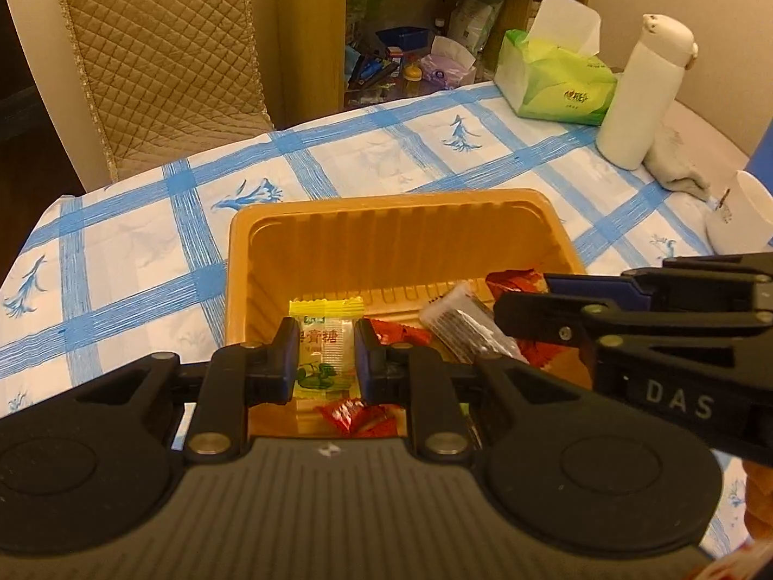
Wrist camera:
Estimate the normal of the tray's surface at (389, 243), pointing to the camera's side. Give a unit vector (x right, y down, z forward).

[0.21, 0.68, -0.70]

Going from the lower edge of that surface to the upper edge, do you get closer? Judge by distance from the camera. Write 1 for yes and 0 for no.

1

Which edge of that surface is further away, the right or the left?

Right

